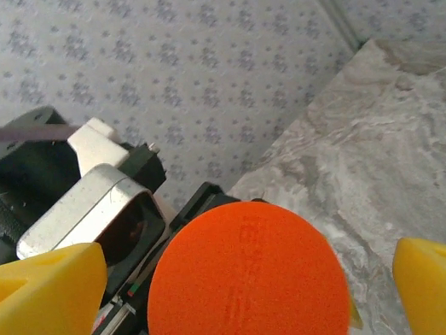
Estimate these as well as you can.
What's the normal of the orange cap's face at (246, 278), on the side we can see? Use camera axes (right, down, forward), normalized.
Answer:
x=-0.14, y=-0.48, z=-0.87
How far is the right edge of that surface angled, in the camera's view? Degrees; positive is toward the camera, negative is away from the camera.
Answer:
5
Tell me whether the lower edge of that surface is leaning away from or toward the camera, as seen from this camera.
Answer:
toward the camera
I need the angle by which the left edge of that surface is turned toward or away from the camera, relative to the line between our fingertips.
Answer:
away from the camera by 4 deg
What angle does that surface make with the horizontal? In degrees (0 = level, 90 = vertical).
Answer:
39 deg
